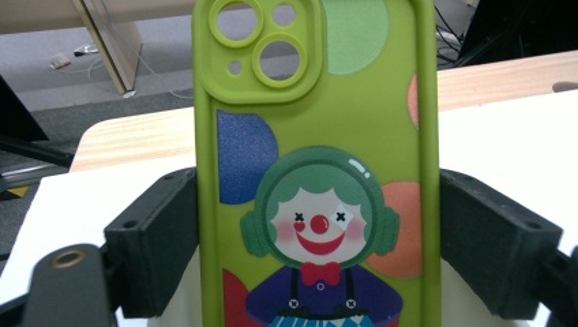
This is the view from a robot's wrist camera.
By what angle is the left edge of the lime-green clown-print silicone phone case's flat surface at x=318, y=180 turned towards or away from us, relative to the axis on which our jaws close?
1 degree away
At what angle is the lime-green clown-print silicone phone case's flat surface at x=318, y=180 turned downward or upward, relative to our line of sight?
4 degrees down
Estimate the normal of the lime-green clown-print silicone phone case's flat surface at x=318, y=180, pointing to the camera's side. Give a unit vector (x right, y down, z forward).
[-0.02, 0.02, -1.00]
